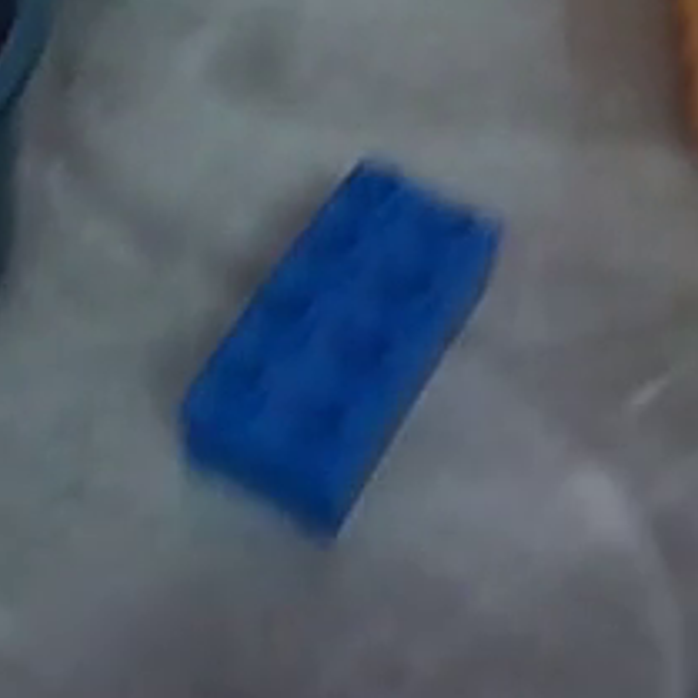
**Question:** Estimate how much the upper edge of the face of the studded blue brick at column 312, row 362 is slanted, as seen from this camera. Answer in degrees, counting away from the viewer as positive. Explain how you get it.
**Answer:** Normal (right, down, forward): (0.11, -0.53, -0.84)
Result: 31

